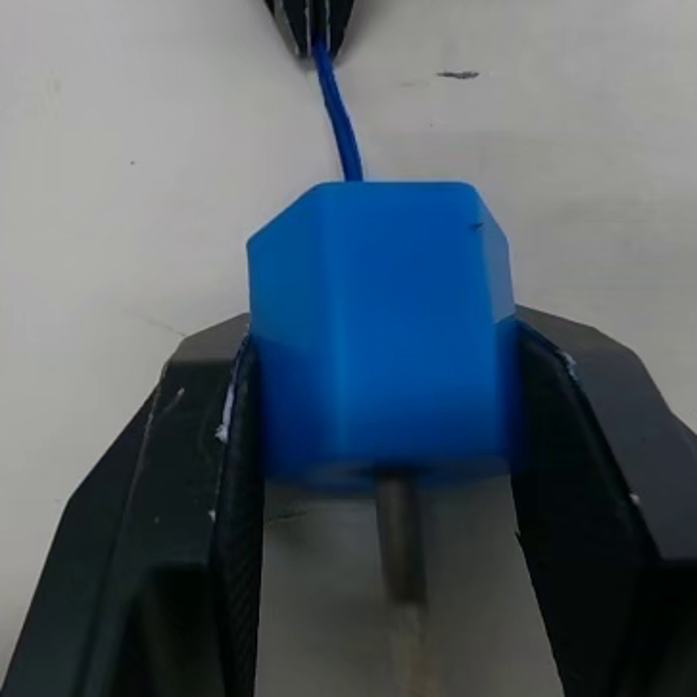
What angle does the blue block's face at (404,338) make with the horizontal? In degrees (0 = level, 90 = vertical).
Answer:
12°
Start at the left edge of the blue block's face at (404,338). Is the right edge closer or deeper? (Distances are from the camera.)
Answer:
deeper
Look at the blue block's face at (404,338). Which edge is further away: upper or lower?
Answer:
upper
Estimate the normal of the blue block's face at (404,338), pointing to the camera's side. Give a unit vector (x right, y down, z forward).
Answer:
x=0.22, y=-0.19, z=-0.96
